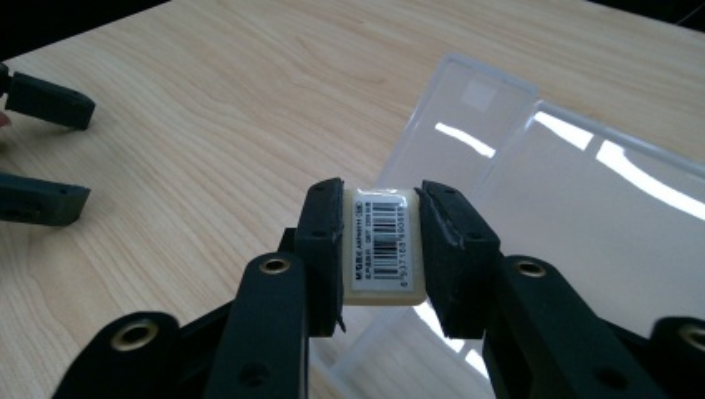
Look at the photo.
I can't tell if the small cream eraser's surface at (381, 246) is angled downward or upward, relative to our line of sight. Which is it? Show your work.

Normal (right, down, forward): [0.05, -0.44, -0.90]
Result: Up.

